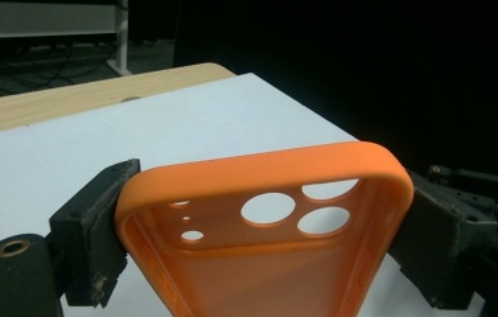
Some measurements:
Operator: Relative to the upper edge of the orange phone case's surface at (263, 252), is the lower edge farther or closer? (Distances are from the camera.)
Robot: farther
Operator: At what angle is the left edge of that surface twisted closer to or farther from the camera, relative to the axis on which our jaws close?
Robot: 0 deg
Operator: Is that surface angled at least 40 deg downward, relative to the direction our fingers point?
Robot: no
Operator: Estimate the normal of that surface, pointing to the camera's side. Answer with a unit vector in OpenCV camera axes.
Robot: x=0.05, y=0.63, z=-0.78
